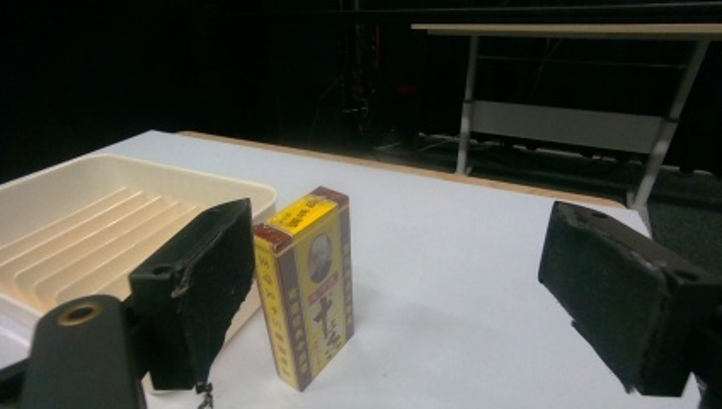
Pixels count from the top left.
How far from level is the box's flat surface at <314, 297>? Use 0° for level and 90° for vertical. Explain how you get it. Normal (right, down, forward): (0.79, 0.31, -0.53)
Up: (-0.03, -0.86, -0.51)
Result: 89°.
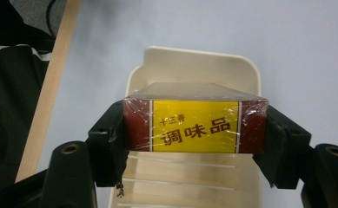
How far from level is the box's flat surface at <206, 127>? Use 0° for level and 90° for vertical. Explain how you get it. Normal (right, down, forward): (-0.02, 0.23, -0.97)
Up: (0.05, -0.21, -0.98)
Result: 26°.
